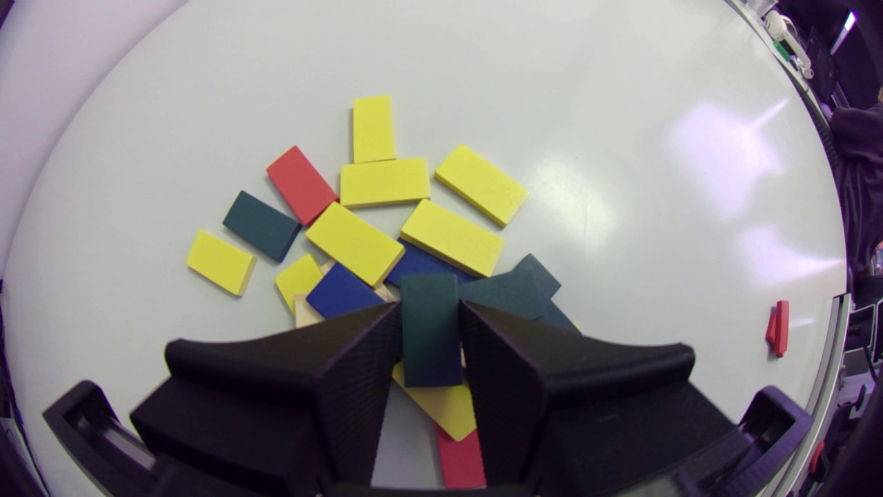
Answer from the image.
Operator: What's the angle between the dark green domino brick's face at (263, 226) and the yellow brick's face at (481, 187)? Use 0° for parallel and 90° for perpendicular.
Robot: 1 degree.
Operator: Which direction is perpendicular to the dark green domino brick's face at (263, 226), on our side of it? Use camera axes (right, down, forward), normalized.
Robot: (0.05, -0.22, -0.97)
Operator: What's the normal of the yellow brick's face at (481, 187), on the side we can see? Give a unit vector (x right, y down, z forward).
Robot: (0.05, -0.20, -0.98)
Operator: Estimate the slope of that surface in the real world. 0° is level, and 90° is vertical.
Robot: 1 degree.
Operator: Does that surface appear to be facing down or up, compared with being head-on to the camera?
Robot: Up.
